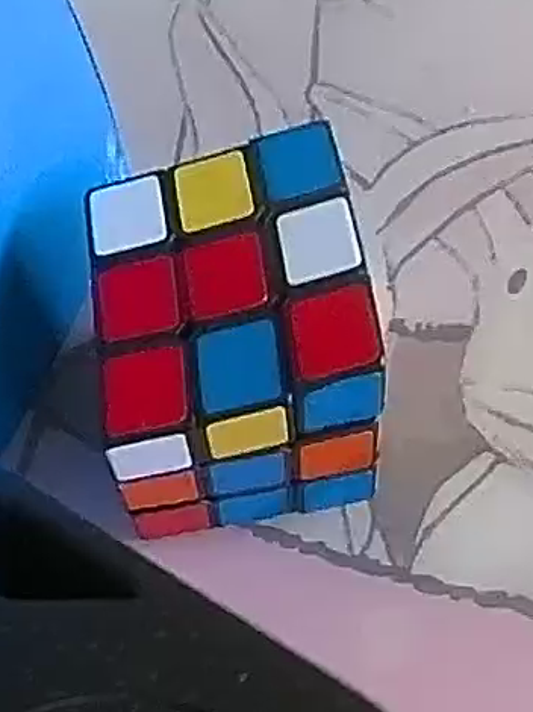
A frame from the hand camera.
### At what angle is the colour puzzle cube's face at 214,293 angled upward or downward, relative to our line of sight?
Up by 30 deg.

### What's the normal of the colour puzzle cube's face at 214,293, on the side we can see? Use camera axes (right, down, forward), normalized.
[-0.09, -0.45, -0.89]

